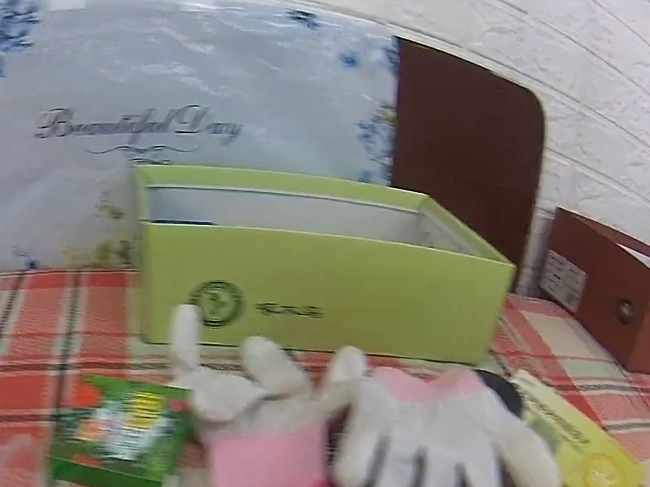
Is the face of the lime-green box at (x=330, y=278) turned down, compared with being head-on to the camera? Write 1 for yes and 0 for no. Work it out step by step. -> Normal (right, down, forward): (0.29, 0.40, -0.87)
Result: 1
